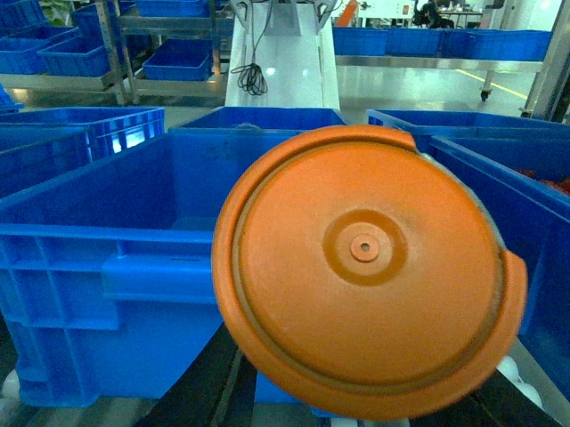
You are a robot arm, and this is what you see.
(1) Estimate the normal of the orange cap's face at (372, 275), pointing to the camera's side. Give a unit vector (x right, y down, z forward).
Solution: (-0.04, -0.02, -1.00)
